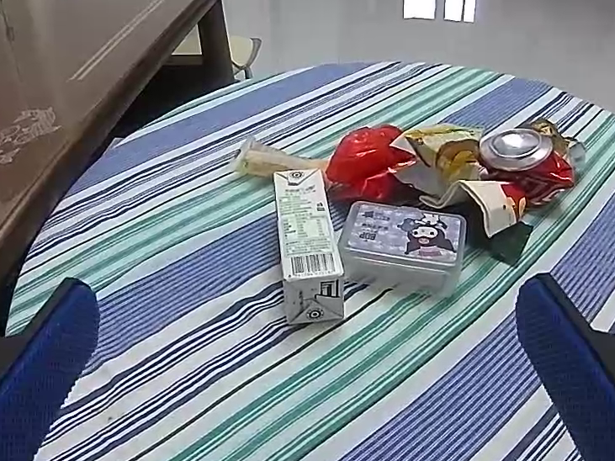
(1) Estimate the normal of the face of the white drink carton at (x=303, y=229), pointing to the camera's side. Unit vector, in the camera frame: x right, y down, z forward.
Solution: x=-0.03, y=-0.73, z=-0.68
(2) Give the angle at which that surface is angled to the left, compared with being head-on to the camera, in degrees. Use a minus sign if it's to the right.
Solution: 3
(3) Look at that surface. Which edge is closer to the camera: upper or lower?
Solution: the lower edge
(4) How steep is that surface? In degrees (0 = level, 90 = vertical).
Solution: 3 degrees
